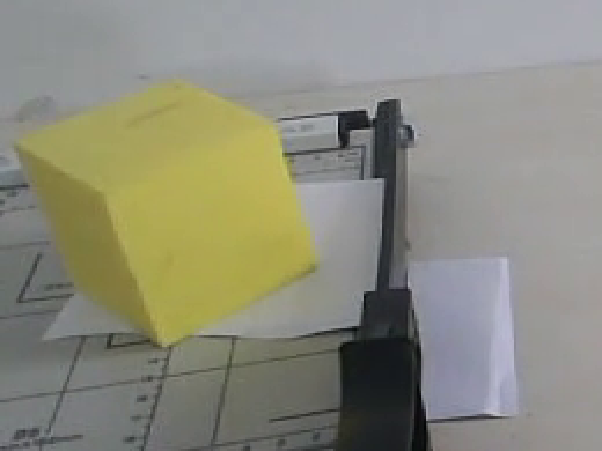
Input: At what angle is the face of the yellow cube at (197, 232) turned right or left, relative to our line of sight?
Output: right by 34°
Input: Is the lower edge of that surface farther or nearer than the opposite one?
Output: farther
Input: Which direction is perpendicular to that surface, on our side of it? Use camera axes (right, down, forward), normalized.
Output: [0.59, 0.27, -0.76]
